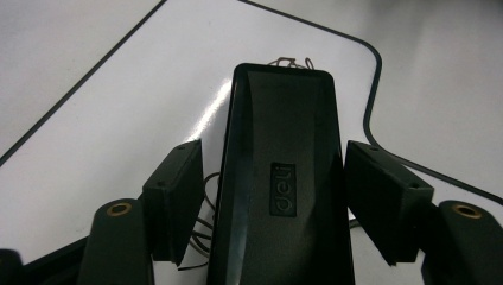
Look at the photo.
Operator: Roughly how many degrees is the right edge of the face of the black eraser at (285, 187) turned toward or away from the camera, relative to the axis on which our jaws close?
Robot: Away by 6 degrees
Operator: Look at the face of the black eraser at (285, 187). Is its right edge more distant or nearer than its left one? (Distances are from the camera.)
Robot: More distant
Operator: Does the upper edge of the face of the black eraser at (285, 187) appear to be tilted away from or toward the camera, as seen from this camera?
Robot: Away
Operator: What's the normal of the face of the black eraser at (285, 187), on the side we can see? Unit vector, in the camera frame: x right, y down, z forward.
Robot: x=0.10, y=-0.47, z=-0.88
